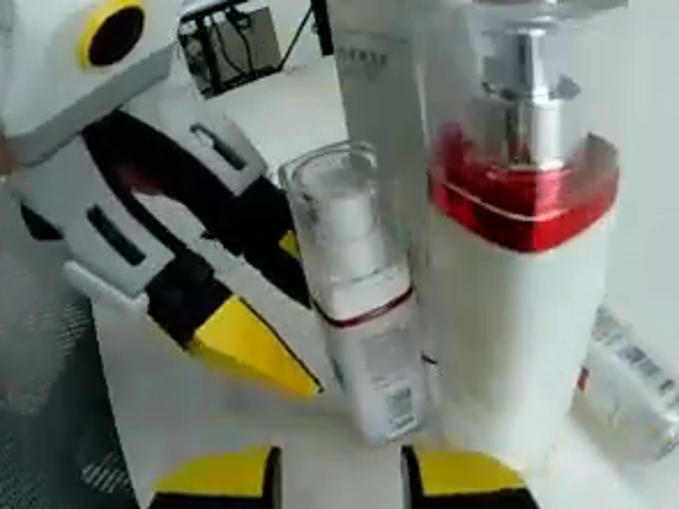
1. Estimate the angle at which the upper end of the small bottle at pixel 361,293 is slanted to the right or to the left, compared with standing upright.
1 deg left.
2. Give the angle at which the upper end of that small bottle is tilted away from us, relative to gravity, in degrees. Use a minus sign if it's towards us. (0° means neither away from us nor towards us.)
6
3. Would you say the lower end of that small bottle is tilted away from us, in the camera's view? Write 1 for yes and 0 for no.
1
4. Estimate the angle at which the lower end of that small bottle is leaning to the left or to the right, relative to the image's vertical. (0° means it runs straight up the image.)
13 deg right.
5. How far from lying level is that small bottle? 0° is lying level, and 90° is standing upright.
84 deg.
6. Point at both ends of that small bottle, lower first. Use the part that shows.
396,439 and 327,146
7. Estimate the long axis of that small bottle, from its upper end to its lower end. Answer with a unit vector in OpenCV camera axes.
[0.21, 0.82, 0.54]
